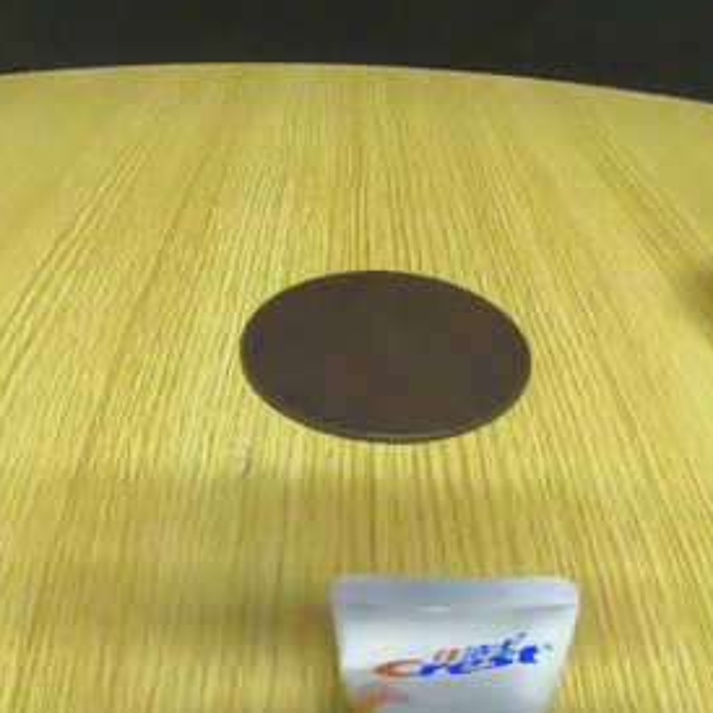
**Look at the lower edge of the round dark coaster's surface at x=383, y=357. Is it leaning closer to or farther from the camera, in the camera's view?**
Closer

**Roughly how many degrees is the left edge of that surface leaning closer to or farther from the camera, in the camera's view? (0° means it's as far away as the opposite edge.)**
Closer by 6°

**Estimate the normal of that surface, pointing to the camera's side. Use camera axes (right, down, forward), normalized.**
x=0.05, y=-0.77, z=-0.64

